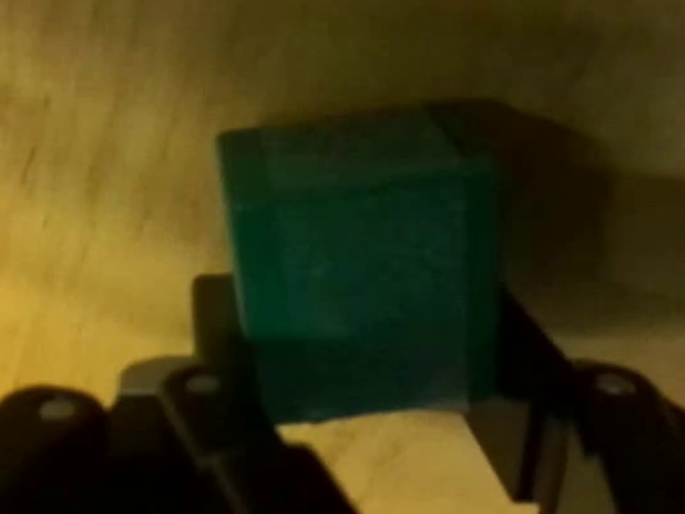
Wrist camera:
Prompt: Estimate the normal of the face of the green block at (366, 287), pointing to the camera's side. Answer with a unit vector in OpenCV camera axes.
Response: x=0.11, y=0.33, z=-0.94

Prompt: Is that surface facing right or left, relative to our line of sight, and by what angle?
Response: 8 deg right

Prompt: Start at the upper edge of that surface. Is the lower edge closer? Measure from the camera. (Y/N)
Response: N

